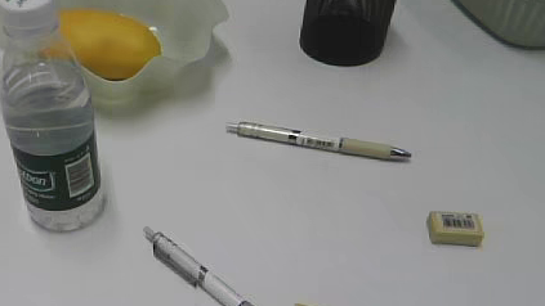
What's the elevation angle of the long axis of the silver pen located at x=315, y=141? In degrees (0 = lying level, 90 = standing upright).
1 deg
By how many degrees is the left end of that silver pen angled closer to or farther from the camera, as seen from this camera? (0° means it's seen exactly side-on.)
1 deg farther
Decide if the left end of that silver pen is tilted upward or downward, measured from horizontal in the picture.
up
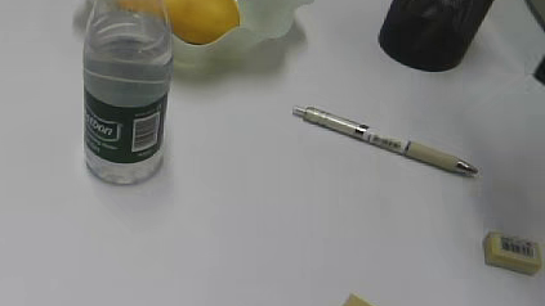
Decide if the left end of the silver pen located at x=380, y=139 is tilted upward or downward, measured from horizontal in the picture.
up
